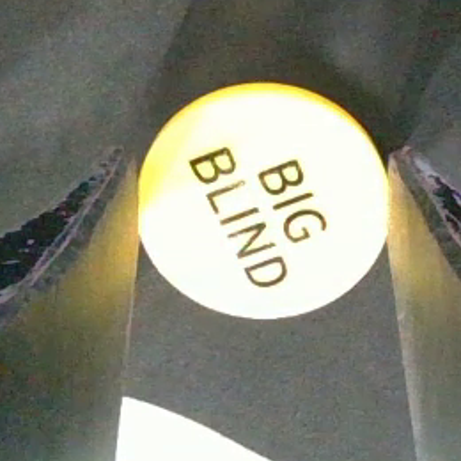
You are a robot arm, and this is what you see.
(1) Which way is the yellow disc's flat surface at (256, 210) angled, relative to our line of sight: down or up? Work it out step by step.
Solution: Normal (right, down, forward): [-0.06, 0.44, -0.90]
Result: Down.
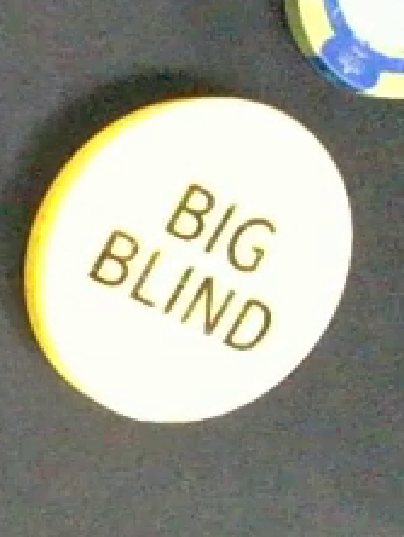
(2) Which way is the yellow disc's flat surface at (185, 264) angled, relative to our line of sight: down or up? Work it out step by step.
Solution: Normal (right, down, forward): [0.59, 0.17, -0.79]
Result: Down.
